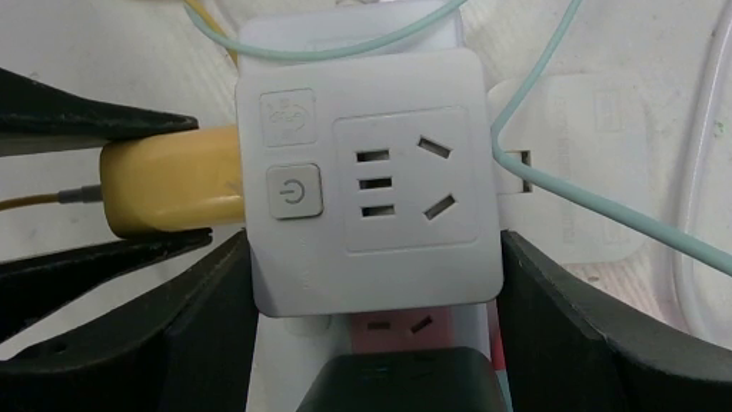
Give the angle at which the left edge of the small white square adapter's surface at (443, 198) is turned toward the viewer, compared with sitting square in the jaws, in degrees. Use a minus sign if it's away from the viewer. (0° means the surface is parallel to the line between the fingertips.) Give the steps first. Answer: Normal (right, down, forward): [-0.13, 0.05, -0.99]
Line between the fingertips: [1.00, 0.00, -0.04]
Result: -5
